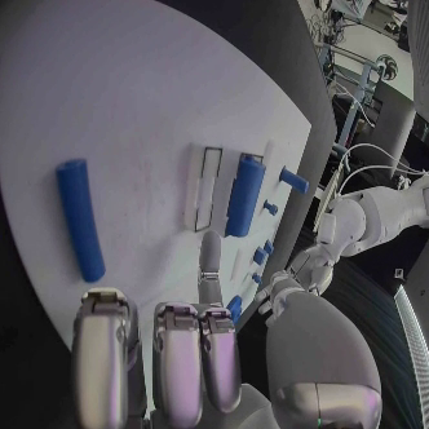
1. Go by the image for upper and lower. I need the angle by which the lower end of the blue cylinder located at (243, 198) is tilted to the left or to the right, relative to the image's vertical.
Left by 13 degrees
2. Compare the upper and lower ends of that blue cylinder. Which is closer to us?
Upper
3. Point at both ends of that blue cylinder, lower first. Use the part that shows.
(234, 238) and (253, 157)
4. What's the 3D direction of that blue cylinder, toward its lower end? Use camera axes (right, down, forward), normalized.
[-0.17, 0.89, 0.43]
